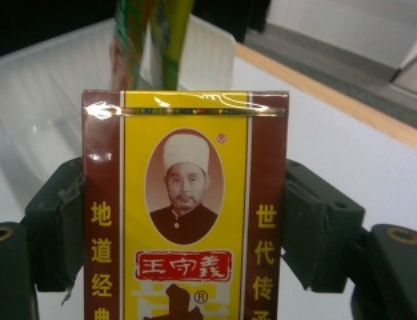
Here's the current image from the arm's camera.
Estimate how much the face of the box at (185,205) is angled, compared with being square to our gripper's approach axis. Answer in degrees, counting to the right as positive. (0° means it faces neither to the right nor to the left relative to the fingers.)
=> -2
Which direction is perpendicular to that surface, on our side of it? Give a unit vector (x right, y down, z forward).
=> [0.17, 0.05, -0.98]
